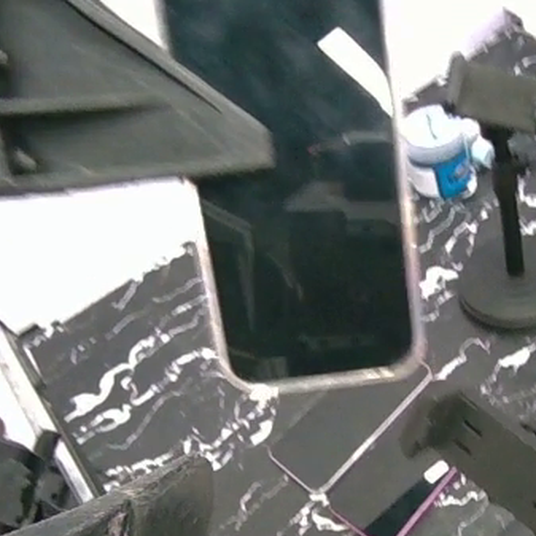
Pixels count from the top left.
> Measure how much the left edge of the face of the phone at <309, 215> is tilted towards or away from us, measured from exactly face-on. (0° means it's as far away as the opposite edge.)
1° away
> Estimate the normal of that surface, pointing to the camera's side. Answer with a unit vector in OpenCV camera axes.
x=-0.08, y=0.11, z=-0.99
